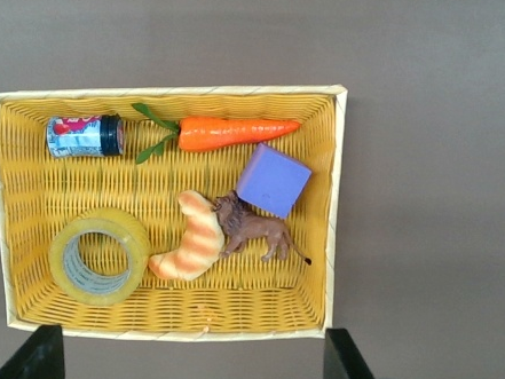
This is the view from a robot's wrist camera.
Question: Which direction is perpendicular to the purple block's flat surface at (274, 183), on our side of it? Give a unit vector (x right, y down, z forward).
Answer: (0.02, 0.17, -0.99)

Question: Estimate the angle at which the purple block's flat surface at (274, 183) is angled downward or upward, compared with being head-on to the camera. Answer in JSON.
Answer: {"direction": "down", "degrees": 9}

